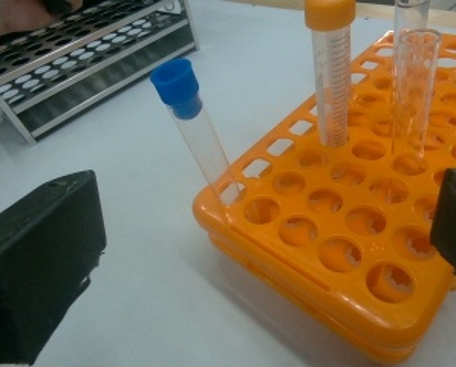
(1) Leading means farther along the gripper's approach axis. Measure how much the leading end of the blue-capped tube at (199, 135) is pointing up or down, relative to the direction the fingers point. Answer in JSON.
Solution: {"direction": "down", "degrees": 56}
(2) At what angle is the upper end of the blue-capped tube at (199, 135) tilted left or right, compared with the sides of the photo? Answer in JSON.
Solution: {"direction": "left", "degrees": 25}
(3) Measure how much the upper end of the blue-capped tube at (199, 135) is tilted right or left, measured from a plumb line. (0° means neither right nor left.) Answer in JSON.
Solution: {"direction": "left", "degrees": 5}
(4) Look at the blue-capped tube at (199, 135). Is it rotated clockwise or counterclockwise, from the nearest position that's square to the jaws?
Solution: counterclockwise
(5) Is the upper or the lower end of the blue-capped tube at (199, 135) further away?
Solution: the lower end
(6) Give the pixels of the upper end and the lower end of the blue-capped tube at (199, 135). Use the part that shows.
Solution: (166, 62) and (230, 203)
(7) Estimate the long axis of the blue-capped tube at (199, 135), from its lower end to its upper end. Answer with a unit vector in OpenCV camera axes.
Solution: [-0.26, -0.60, -0.76]
